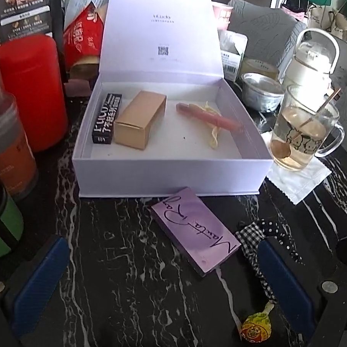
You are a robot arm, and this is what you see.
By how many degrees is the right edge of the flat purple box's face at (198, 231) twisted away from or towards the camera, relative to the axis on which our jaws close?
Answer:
2 deg away from the camera.
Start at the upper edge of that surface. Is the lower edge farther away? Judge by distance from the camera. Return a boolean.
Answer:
False
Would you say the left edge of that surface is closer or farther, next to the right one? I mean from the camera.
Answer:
Closer.
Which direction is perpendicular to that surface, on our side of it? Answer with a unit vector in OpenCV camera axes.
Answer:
x=0.10, y=-0.66, z=-0.74
